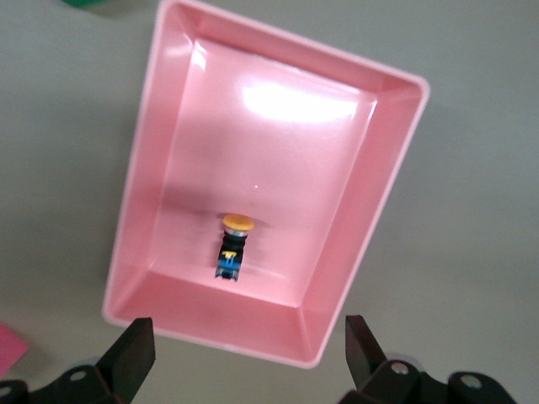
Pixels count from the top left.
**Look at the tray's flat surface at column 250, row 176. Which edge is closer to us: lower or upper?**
upper

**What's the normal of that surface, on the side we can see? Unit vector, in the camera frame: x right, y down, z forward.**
x=0.02, y=0.28, z=-0.96

